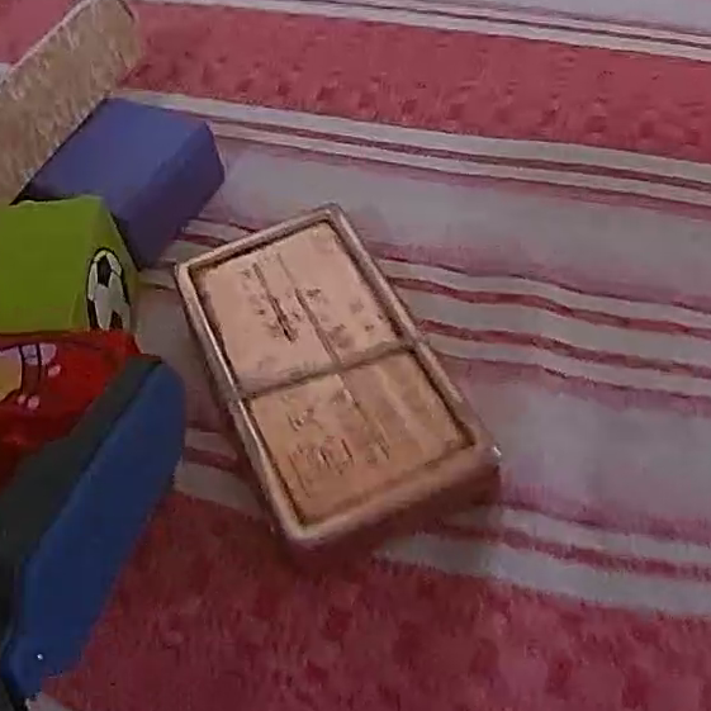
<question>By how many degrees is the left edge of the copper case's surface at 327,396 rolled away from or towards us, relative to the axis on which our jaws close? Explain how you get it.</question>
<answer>Normal (right, down, forward): [-0.10, -0.53, -0.84]
Line between the fingertips: [0.99, 0.02, -0.12]
Result: 0°.</answer>
